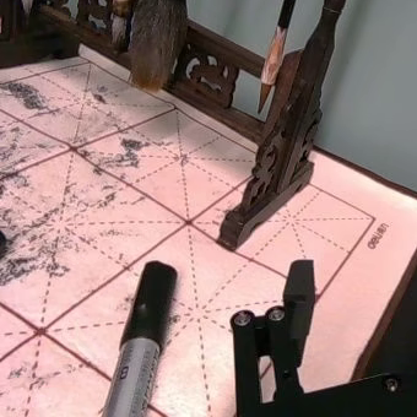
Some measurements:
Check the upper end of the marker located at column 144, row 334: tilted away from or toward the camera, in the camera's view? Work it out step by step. Ends: upper column 161, row 262; lower column 124, row 416
Axis, lower to upper (right, down, forward): (0.09, -0.72, 0.68)
Result: Away.
